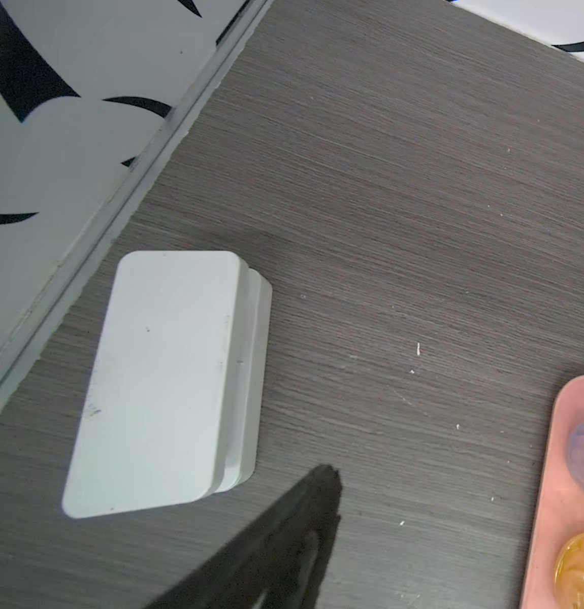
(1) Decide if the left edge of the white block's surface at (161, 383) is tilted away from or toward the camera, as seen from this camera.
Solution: Away.
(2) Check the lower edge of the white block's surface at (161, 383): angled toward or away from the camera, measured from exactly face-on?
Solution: Toward.
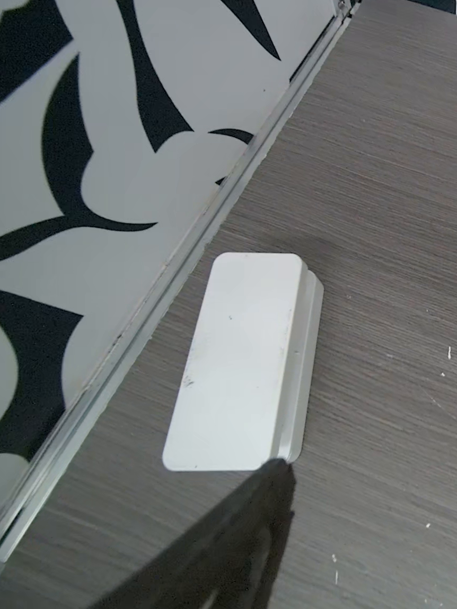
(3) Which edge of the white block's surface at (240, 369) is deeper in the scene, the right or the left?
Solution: Left.
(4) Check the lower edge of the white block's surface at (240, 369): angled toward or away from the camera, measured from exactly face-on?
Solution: Toward.
